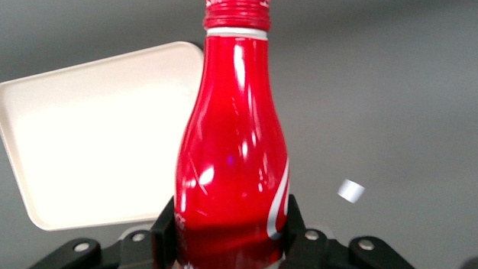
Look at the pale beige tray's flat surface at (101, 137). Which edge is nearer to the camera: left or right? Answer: right
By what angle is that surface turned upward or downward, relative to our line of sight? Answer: 16° down
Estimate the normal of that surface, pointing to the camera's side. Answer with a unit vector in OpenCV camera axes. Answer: [-0.18, 0.23, -0.96]
